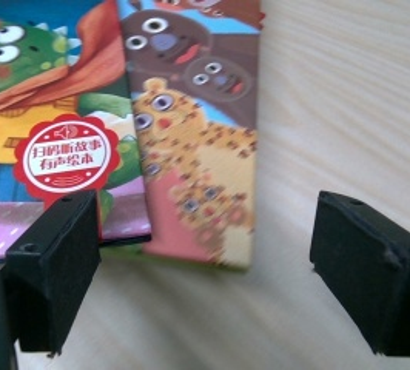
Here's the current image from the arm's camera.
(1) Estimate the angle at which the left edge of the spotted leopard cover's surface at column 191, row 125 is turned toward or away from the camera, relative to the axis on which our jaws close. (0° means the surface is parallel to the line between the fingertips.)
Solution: 1° toward.
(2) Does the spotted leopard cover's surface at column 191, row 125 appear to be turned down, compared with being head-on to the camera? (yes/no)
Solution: No.
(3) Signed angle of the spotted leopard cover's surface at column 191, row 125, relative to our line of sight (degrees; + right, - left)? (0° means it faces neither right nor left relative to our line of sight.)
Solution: 5
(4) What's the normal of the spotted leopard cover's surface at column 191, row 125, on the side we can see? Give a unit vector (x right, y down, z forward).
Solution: [0.10, -0.49, -0.87]
